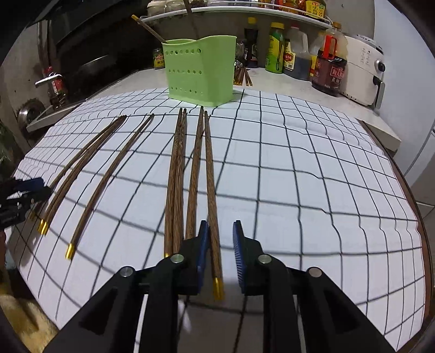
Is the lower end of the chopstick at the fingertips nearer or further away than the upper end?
Nearer.
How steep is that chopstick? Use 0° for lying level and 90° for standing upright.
0 degrees.
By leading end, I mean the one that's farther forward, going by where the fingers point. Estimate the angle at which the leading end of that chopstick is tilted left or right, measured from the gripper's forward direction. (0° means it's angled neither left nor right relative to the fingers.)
6 degrees left.
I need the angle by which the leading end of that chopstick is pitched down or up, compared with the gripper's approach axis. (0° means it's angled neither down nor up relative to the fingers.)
35 degrees up.
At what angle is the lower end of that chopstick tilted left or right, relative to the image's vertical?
4 degrees right.
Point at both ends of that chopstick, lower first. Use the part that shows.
(219, 300) and (206, 110)
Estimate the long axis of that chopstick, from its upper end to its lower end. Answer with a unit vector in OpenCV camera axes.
(0.07, 0.72, -0.69)
